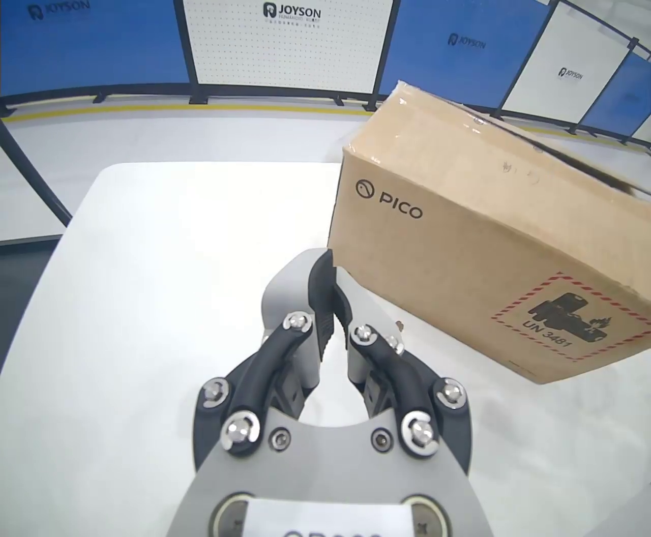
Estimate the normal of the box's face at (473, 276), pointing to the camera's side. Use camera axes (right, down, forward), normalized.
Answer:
(-0.49, 0.67, -0.56)
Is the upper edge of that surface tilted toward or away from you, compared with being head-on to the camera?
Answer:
toward
